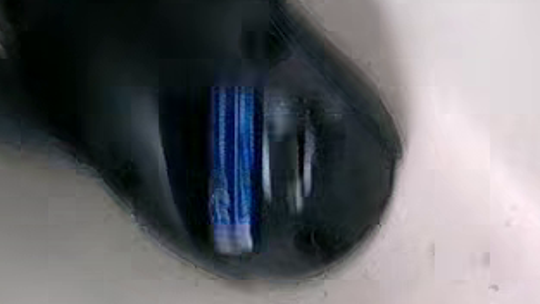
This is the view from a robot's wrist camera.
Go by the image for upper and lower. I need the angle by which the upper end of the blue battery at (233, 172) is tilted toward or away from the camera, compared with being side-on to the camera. toward by 14°
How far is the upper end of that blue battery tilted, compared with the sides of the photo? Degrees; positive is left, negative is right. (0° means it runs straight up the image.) -2
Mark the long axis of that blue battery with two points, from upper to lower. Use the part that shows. (235, 86) and (230, 254)
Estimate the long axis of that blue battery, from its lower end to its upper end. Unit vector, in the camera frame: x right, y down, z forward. [0.06, -0.97, -0.22]
